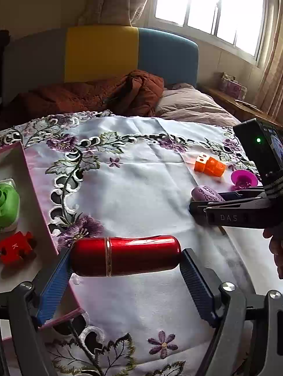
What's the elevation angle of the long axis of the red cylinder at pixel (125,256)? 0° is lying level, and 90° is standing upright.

1°

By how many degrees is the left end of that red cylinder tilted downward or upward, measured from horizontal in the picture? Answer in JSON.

{"direction": "down", "degrees": 3}

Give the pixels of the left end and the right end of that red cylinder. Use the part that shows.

(69,257) and (181,251)

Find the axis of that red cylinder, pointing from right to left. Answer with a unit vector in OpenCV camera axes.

(-0.98, 0.01, -0.21)

